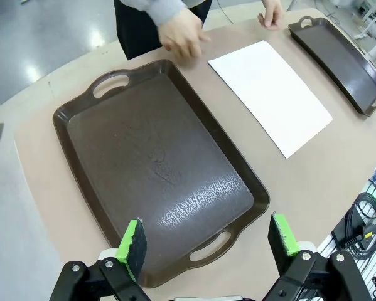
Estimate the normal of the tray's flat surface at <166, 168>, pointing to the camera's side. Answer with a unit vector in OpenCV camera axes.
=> [0.12, -0.35, -0.93]
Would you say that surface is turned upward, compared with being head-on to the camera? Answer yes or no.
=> yes
